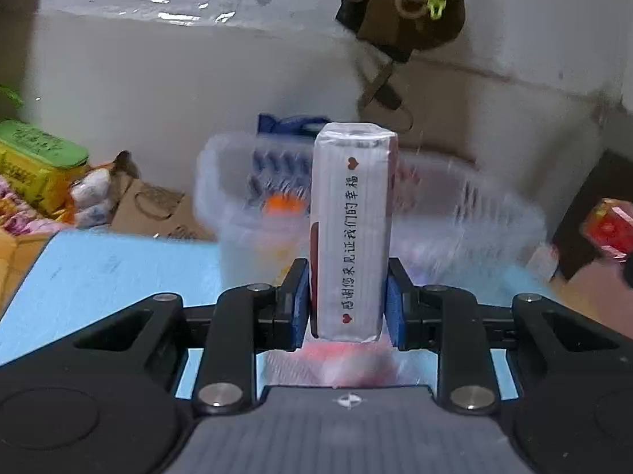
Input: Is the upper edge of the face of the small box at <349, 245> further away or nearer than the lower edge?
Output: Nearer
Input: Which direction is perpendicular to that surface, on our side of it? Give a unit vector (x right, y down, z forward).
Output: [-0.10, 0.31, -0.95]
